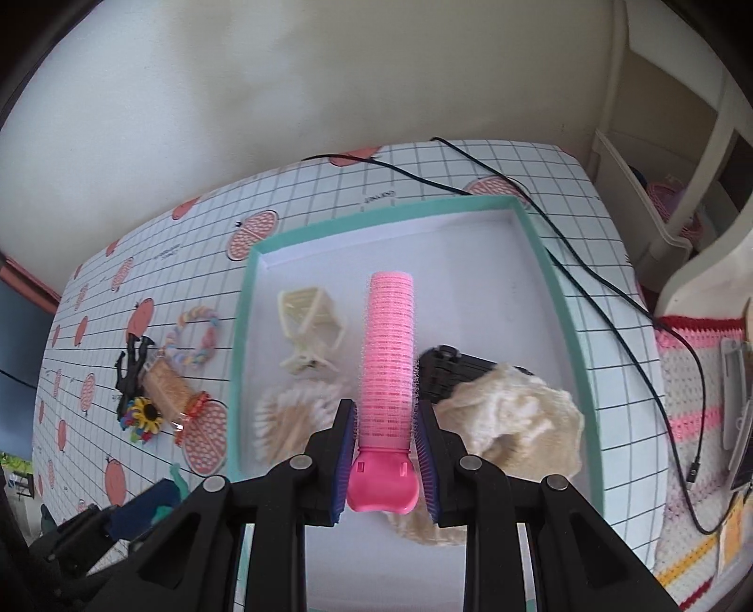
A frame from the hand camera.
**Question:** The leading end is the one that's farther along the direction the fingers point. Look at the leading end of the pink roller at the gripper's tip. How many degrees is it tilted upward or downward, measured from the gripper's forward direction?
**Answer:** 55° up.

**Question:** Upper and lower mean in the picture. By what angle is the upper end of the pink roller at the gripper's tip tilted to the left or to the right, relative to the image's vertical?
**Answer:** 2° right.

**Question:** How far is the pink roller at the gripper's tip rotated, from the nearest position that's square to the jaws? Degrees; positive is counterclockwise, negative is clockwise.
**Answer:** -2

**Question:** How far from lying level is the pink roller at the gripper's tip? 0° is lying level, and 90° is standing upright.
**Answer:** 2°.

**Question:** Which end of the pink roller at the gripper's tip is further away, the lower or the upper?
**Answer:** Upper.

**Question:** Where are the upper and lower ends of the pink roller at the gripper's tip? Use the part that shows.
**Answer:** x=390, y=271 and x=383, y=512

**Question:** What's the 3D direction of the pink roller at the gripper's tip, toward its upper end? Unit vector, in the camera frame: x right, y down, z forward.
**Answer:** [0.04, -0.90, 0.42]

